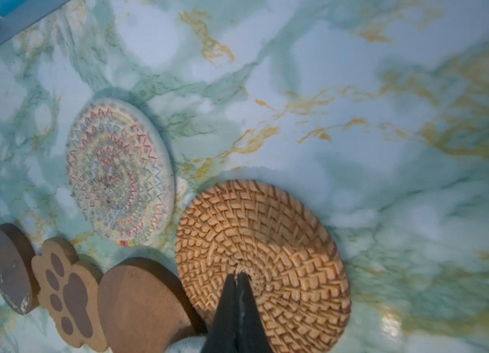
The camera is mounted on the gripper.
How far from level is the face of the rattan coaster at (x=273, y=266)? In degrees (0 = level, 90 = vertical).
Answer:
1°
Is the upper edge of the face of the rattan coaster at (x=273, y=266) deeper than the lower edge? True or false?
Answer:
false
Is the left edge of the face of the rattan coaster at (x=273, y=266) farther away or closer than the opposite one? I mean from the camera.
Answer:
farther away
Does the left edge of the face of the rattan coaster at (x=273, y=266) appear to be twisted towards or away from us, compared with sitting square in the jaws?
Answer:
away
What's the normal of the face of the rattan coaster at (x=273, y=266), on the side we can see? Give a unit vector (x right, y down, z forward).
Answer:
[-0.31, 0.16, -0.94]
